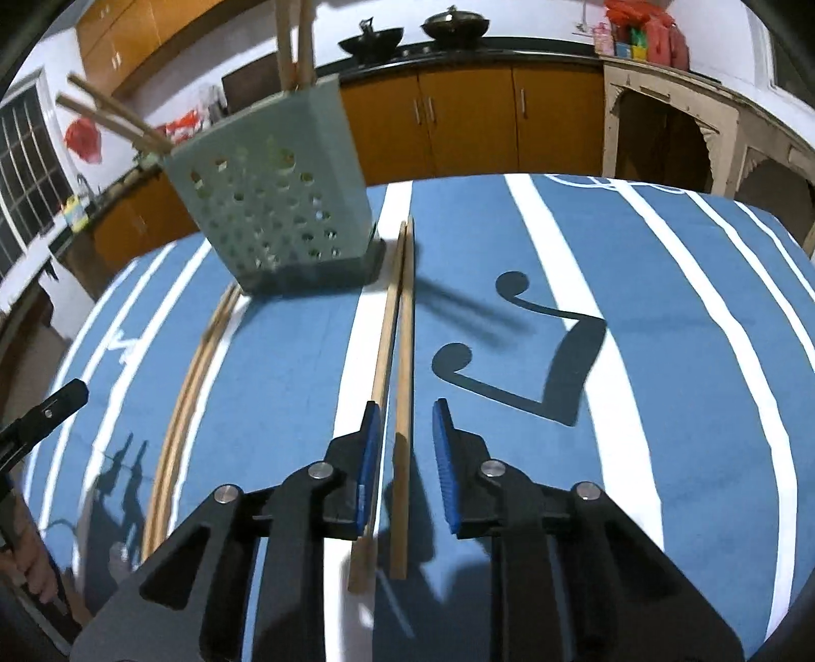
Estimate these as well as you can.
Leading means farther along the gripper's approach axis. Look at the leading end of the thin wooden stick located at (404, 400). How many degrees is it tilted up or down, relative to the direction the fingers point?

36° up

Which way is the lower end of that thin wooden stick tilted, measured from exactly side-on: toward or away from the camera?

toward

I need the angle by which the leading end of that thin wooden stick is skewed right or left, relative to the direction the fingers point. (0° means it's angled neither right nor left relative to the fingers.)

2° right

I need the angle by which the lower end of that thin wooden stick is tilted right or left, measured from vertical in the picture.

2° left

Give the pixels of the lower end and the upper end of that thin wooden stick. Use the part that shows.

(399, 579) and (410, 219)

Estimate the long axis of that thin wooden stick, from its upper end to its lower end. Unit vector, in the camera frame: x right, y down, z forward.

x=-0.02, y=0.78, z=-0.63

